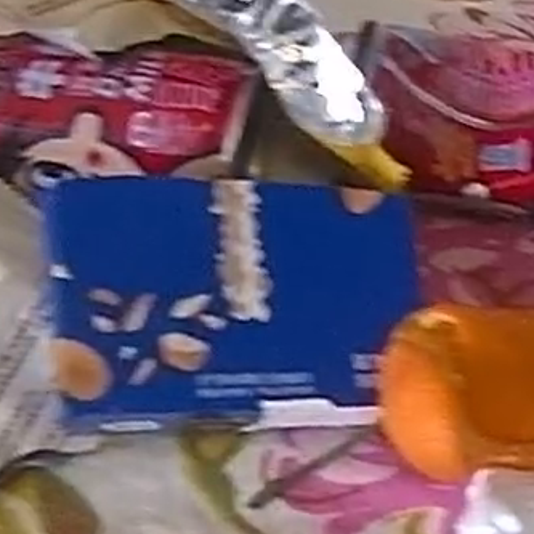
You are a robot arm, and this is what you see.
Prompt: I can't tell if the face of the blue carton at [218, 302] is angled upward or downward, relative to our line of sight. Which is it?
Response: Up

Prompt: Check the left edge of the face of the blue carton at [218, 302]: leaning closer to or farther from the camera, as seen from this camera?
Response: Closer

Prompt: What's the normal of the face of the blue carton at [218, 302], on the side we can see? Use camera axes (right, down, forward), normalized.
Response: (0.24, -0.38, -0.89)

